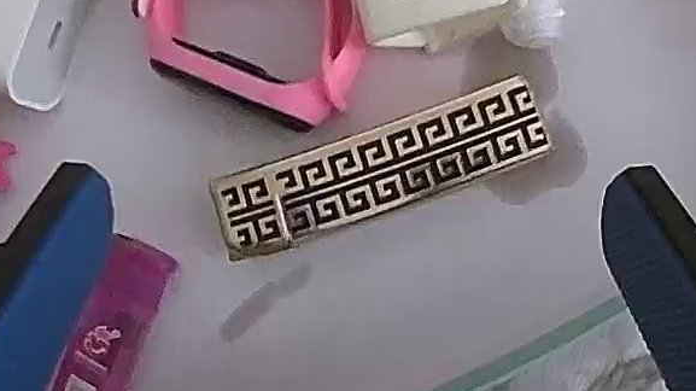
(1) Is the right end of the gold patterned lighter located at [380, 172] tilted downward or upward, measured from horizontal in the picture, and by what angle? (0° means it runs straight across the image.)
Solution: Up by 20 degrees
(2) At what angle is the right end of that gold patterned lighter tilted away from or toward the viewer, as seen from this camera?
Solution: Toward by 6 degrees
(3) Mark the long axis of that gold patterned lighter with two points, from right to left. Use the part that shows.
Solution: [540, 109] and [218, 228]
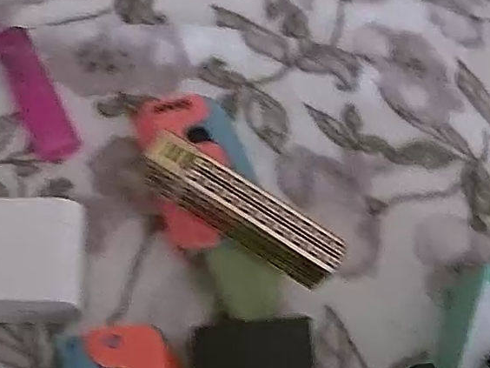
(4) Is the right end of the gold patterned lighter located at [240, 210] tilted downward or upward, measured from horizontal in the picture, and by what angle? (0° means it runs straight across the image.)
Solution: Down by 34 degrees
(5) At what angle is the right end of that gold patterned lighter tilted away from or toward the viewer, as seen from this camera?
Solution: Away by 3 degrees
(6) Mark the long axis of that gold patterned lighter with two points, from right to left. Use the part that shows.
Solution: [333, 274] and [146, 148]
